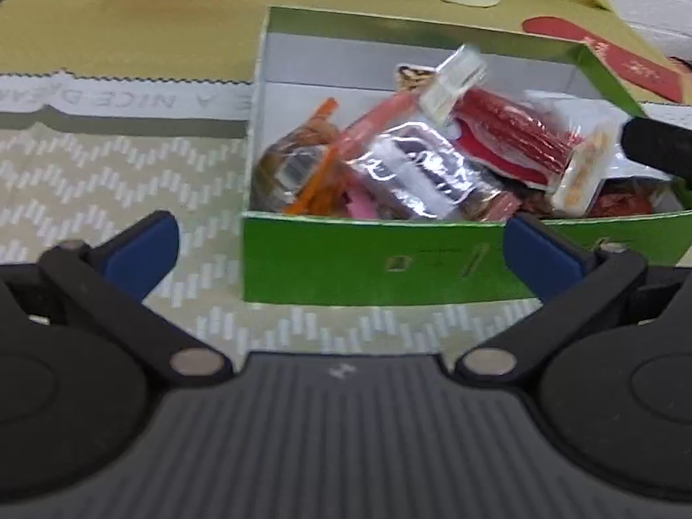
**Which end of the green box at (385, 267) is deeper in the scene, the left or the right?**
the right end

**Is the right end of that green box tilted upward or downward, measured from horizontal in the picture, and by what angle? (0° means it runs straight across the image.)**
0°

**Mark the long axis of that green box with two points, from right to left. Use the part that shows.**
(531, 263) and (239, 262)

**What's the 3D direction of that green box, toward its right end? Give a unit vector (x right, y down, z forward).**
x=0.99, y=0.02, z=0.14

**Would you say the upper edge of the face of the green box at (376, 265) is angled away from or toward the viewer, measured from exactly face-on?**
toward the viewer

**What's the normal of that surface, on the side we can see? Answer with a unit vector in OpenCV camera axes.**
x=0.06, y=0.81, z=-0.58

